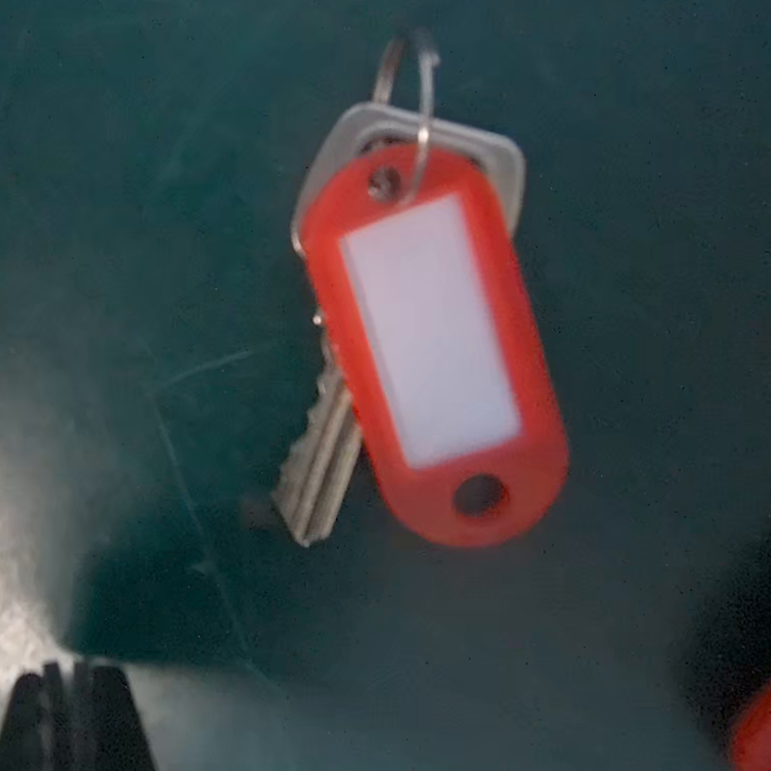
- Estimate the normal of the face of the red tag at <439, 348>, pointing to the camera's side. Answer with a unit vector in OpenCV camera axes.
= (0.27, 0.19, -0.94)
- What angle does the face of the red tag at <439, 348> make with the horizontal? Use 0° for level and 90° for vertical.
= 2 degrees
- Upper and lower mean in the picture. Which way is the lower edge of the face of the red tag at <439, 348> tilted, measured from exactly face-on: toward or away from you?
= away from me
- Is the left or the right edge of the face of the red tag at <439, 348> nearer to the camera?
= the left edge
